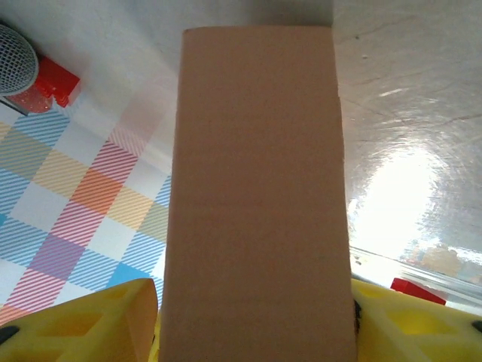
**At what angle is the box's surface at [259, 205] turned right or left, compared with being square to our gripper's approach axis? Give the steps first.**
Normal (right, down, forward): (-0.03, -0.20, -0.98)
Fingers: (-0.01, -0.44, 0.90)
Result: 2 degrees left

